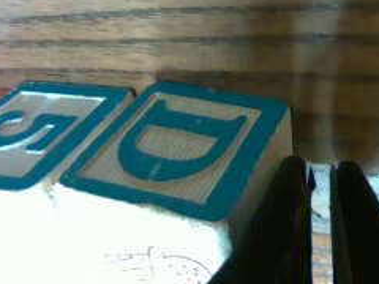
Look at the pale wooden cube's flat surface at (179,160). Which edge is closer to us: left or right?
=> Right.
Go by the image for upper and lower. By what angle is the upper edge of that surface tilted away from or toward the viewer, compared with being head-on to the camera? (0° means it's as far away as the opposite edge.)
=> 46 deg away.
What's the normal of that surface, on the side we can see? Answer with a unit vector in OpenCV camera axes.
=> (-0.23, -0.72, -0.66)
